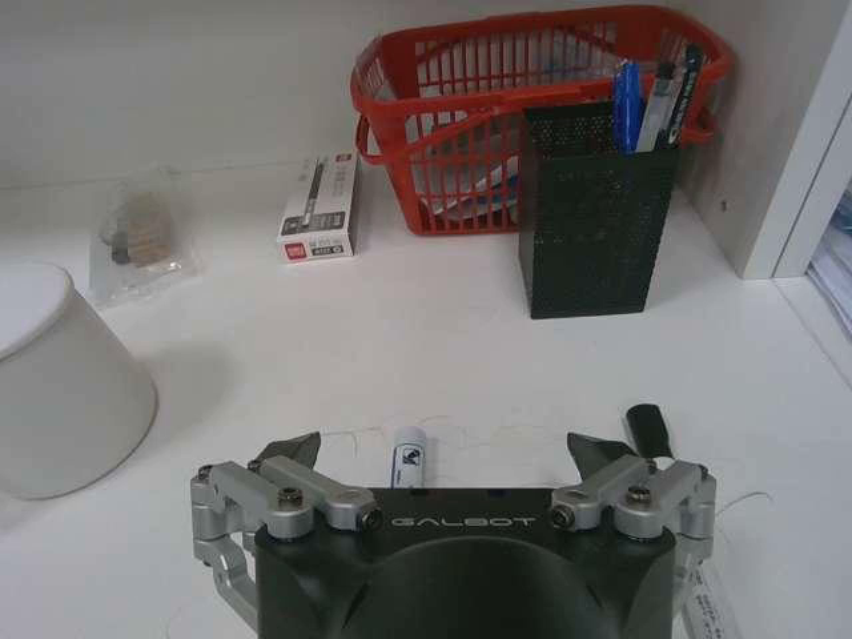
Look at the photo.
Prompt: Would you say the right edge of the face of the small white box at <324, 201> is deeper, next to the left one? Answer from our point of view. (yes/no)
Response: No.

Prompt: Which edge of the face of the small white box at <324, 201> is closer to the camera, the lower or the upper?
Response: Lower.

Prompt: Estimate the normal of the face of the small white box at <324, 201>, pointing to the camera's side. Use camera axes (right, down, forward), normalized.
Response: [-0.10, -0.73, -0.68]

